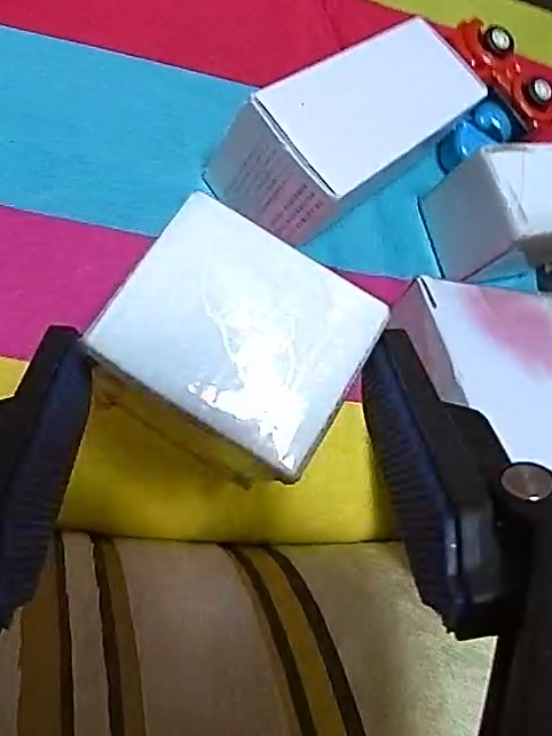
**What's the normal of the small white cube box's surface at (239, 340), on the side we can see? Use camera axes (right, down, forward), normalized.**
x=0.16, y=-0.22, z=-0.96

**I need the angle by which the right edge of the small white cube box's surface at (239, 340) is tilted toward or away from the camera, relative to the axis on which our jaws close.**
4 deg away from the camera

